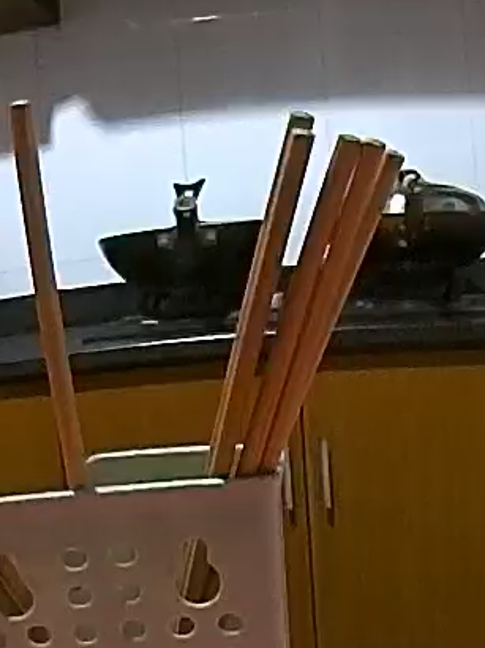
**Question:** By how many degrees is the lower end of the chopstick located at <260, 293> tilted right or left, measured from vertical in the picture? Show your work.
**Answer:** Ends: lower <218, 476>; upper <304, 113>
Result: left by 13°

